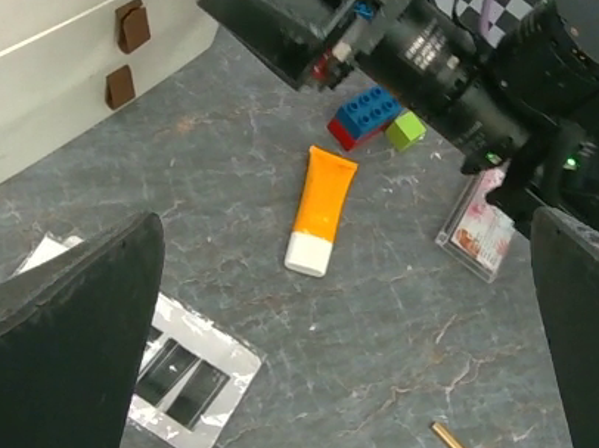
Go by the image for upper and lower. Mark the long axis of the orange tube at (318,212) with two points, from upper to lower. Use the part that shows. (333,152) and (303,273)
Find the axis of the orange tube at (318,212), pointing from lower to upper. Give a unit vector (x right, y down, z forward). (0.22, -0.84, 0.50)
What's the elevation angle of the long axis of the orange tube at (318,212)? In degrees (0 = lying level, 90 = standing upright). 3 deg
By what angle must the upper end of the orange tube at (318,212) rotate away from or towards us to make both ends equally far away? Turn it towards us by 32 deg
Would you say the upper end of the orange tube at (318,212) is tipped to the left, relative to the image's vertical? No
